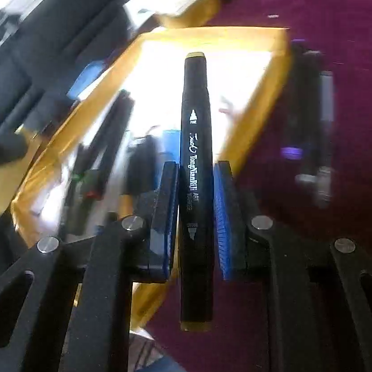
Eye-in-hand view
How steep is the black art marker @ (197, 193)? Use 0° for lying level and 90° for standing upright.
9°
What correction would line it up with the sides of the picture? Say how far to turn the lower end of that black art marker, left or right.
0°
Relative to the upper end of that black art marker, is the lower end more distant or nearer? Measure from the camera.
nearer
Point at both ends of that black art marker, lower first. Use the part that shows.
(198, 330) and (196, 53)
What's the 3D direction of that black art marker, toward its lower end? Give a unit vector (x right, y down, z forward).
[-0.01, 0.96, -0.29]
